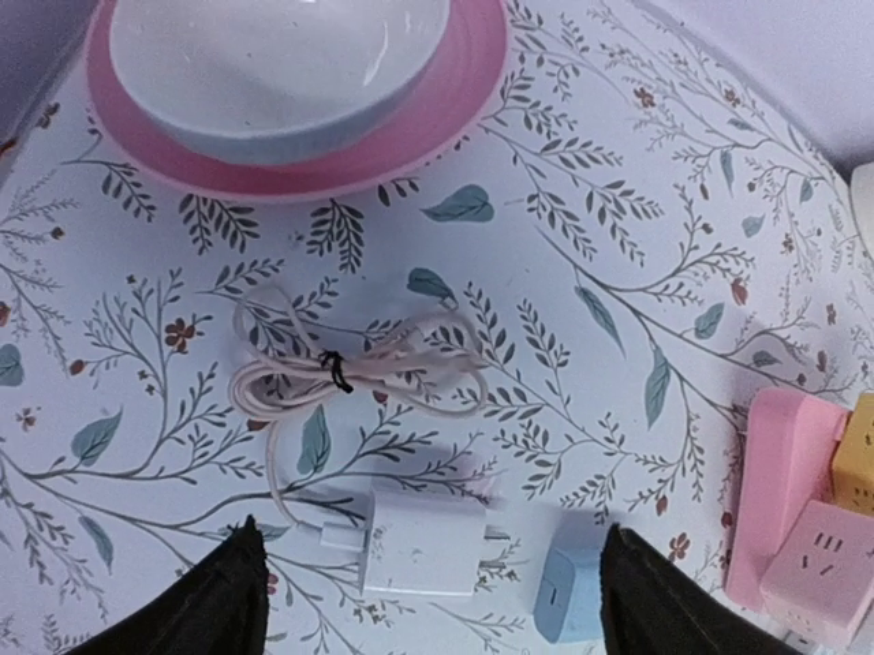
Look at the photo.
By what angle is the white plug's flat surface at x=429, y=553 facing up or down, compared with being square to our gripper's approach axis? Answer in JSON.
{"direction": "up", "degrees": 32}
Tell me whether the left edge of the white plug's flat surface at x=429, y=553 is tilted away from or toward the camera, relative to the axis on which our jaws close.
Toward
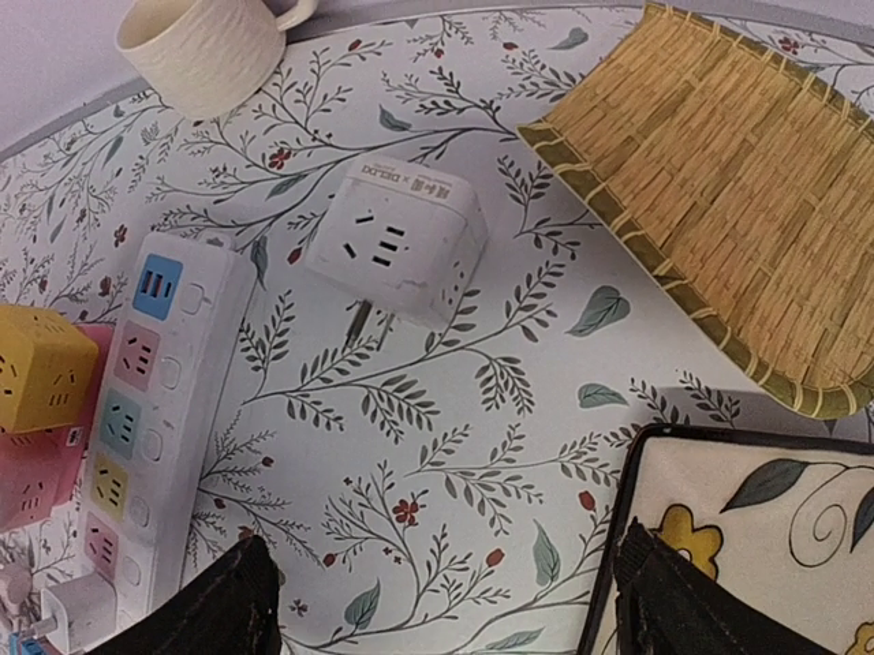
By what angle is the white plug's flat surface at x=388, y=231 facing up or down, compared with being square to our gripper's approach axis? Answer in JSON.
{"direction": "up", "degrees": 34}
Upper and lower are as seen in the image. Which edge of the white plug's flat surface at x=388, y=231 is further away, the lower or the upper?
The upper edge
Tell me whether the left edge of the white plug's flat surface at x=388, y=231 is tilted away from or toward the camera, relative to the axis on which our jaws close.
Away
